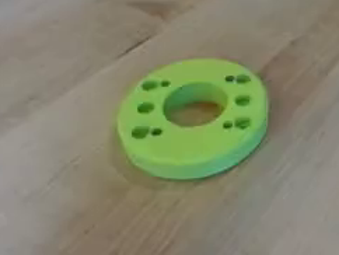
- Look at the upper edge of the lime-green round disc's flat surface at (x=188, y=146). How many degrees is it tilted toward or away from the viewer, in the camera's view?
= 35° away from the viewer.
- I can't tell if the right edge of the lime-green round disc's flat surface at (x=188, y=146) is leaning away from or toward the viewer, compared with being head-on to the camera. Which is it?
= Toward the viewer.
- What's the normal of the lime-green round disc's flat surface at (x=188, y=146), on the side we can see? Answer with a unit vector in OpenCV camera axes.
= (-0.18, -0.60, -0.78)
